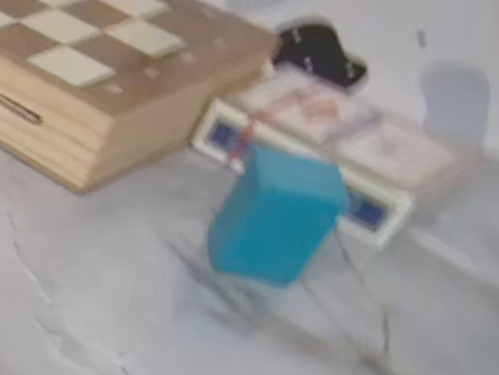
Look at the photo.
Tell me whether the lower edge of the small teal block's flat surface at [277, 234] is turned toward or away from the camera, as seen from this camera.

Away

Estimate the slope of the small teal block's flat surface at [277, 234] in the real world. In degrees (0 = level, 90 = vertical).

87 degrees

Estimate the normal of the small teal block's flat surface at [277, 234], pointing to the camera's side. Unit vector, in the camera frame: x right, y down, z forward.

(0.08, 0.38, -0.92)

